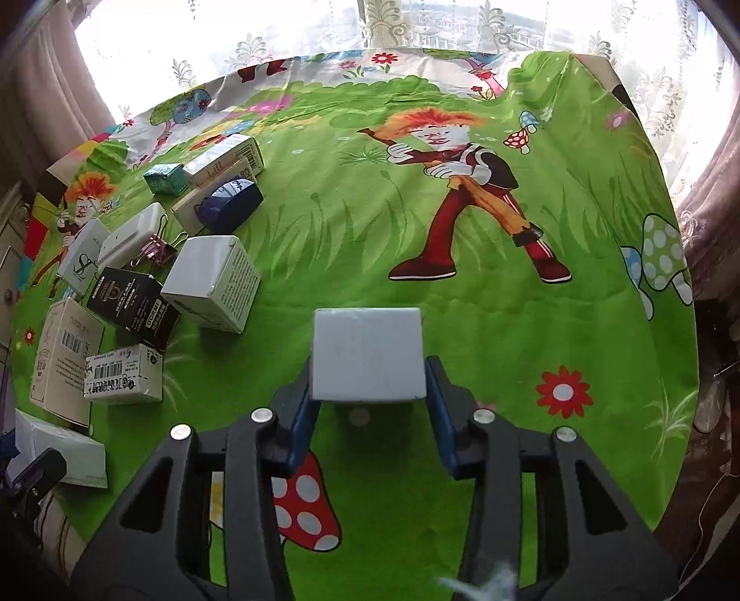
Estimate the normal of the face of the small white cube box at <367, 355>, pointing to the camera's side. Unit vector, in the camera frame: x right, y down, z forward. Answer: (-0.02, -0.41, -0.91)
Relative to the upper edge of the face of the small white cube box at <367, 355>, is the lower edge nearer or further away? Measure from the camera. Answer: Nearer
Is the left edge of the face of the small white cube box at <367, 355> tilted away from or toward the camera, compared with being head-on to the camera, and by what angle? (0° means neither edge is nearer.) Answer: 2 degrees away
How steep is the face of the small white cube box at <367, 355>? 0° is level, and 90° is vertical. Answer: 8 degrees
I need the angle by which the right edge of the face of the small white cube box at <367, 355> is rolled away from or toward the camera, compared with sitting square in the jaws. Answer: 0 degrees
